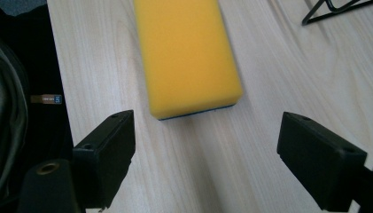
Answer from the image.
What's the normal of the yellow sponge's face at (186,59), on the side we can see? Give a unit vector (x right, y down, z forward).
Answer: [-0.02, -0.20, -0.98]
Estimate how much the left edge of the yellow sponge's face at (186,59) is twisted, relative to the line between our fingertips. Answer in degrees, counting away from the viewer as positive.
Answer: 1
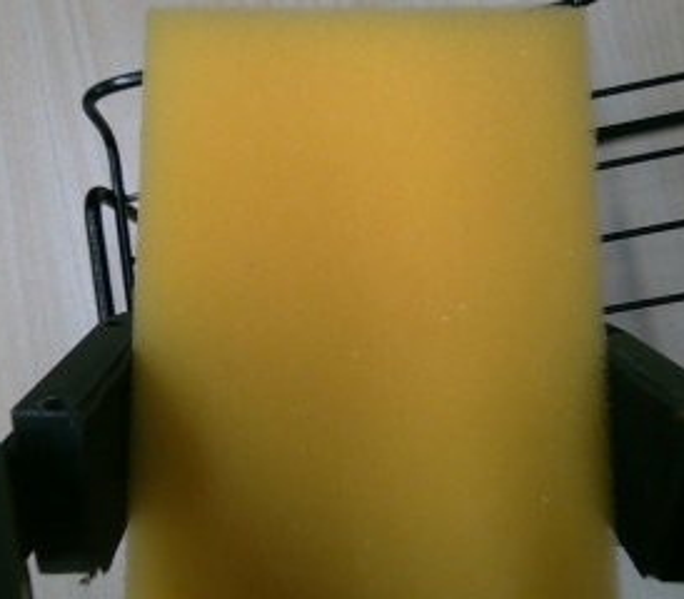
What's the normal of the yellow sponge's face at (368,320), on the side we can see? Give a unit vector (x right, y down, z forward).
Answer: [0.06, -0.05, -1.00]
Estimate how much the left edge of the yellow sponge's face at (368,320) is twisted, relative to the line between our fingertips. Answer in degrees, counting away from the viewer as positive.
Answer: 1
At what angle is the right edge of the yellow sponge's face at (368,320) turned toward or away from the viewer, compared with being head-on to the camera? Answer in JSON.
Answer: {"direction": "away", "degrees": 6}
